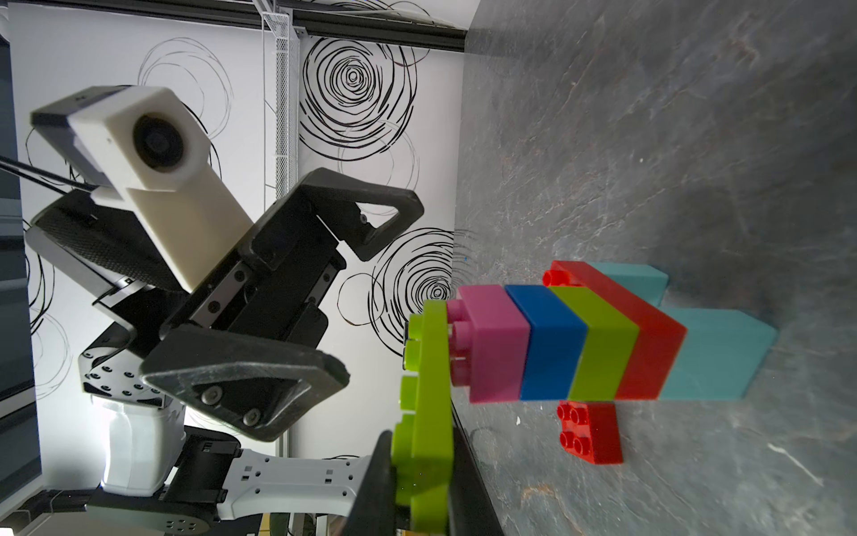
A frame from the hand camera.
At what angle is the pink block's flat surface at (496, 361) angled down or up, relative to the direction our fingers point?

6 degrees up.

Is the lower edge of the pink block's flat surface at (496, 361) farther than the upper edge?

Yes.

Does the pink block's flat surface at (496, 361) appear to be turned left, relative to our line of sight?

No.

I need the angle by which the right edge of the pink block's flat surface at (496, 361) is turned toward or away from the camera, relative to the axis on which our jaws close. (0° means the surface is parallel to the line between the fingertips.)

5 degrees away from the camera.

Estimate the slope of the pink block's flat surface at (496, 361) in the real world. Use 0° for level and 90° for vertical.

89 degrees.

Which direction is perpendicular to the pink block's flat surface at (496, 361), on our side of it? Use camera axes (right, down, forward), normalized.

[0.10, 0.36, -0.93]

